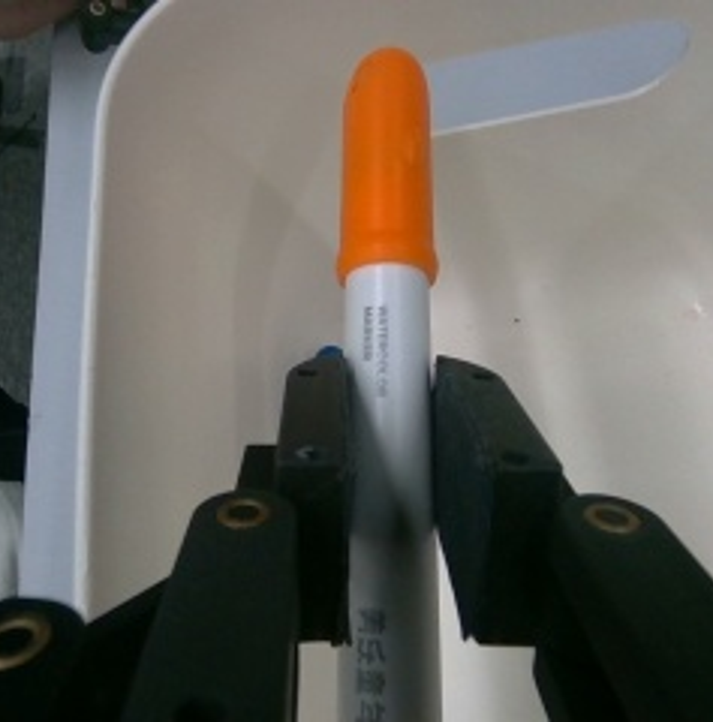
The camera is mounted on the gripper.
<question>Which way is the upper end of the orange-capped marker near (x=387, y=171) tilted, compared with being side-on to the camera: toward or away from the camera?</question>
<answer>away</answer>
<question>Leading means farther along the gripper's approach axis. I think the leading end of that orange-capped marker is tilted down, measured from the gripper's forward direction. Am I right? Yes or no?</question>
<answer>no</answer>
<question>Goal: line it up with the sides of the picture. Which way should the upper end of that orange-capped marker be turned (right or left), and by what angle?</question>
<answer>0 deg</answer>
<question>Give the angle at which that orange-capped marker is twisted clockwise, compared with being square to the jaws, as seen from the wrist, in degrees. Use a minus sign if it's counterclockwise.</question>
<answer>2</answer>
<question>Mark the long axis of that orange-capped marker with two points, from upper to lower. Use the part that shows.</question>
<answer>(x=387, y=49) and (x=386, y=282)</answer>
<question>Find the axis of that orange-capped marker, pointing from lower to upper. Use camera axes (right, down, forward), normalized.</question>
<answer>(0.02, -0.95, 0.31)</answer>
